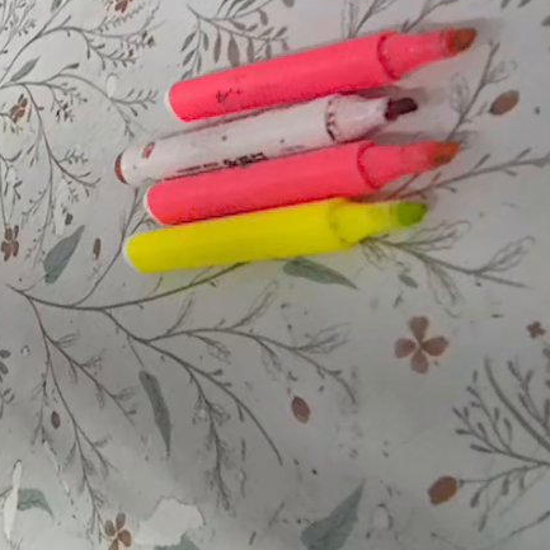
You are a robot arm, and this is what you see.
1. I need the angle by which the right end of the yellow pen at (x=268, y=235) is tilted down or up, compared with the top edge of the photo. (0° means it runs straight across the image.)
Up by 9 degrees.
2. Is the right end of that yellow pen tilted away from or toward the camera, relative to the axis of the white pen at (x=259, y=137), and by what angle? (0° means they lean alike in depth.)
0 degrees.
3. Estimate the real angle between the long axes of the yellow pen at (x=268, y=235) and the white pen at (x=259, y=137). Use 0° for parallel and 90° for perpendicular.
3 degrees.
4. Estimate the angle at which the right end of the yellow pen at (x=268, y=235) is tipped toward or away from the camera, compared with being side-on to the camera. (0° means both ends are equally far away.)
Toward by 41 degrees.
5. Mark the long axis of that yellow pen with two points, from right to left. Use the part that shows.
(x=425, y=211) and (x=125, y=258)
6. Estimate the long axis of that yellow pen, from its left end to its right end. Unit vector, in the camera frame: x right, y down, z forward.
[0.77, -0.09, -0.63]
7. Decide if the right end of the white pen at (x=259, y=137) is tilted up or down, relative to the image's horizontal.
Up.
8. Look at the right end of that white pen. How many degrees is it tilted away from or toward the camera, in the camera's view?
Toward by 41 degrees.
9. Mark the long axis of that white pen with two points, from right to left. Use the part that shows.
(x=417, y=103) and (x=116, y=168)
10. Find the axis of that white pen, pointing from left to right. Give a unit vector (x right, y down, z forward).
[0.77, -0.04, -0.63]
